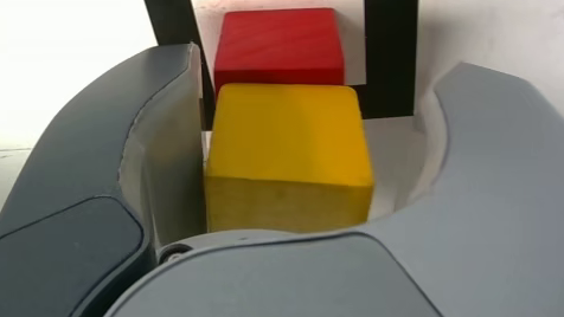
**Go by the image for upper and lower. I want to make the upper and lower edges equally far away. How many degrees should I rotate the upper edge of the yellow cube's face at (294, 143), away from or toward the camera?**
turn it 41 deg toward the camera

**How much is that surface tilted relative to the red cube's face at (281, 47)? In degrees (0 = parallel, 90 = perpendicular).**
5 deg

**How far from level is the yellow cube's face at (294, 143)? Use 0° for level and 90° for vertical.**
84 deg

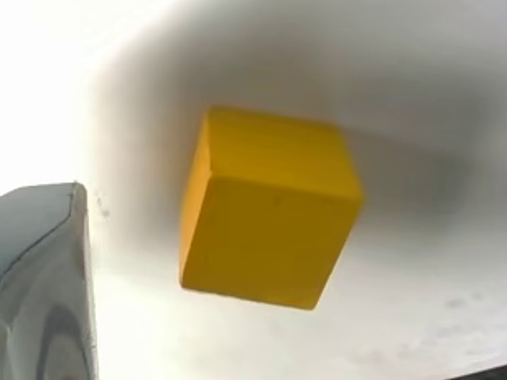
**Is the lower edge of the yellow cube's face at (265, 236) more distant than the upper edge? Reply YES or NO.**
YES

